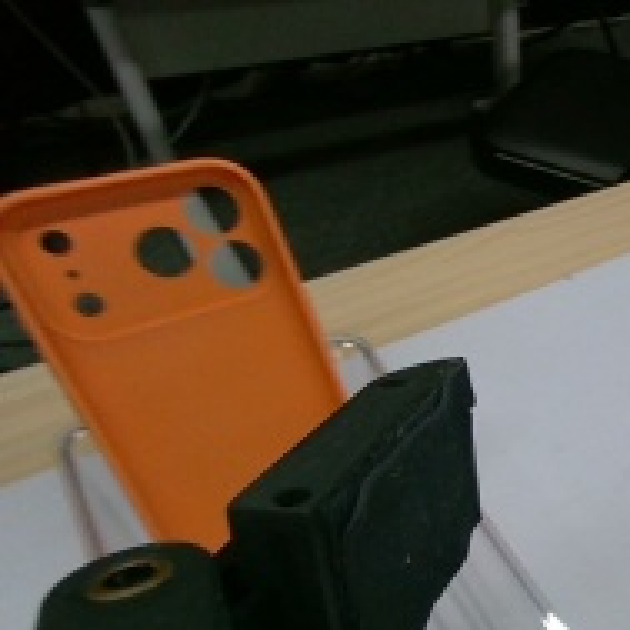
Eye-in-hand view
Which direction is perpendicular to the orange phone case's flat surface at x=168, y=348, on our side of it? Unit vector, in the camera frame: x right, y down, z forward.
[0.15, 0.08, -0.99]
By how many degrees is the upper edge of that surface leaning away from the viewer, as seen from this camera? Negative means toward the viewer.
-7
